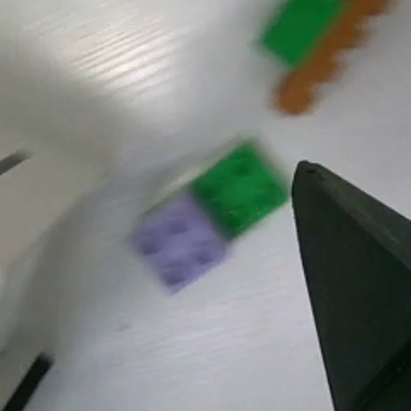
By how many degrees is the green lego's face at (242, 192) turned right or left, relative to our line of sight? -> 0°
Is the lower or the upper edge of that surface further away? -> lower
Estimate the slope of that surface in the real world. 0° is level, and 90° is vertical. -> 6°
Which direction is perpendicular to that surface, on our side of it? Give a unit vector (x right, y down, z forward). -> (-0.06, 0.24, -0.97)
